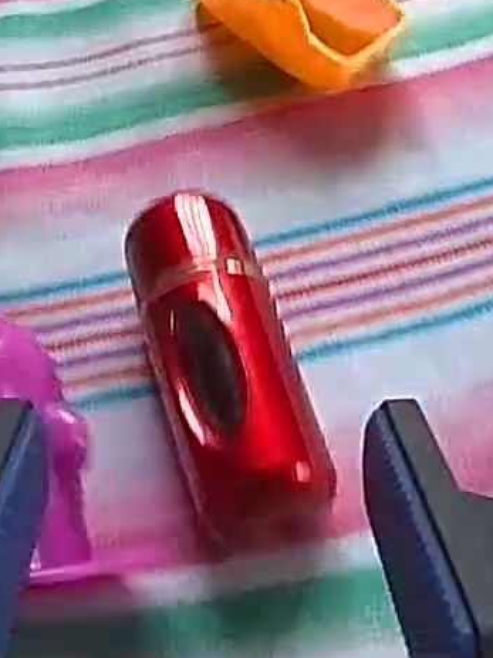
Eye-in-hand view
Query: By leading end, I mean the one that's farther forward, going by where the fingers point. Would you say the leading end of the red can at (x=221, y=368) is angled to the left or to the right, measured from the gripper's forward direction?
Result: To the left
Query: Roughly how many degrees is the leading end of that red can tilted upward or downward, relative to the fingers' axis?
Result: Upward by 36°
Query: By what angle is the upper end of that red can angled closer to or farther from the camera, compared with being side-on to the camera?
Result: Farther from the camera by 27°
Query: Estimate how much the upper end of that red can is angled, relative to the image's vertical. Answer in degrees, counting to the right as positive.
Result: -16
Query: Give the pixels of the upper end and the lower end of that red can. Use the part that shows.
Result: (x=173, y=194) and (x=270, y=541)
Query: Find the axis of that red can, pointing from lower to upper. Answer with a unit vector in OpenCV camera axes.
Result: x=-0.26, y=-0.85, z=0.47
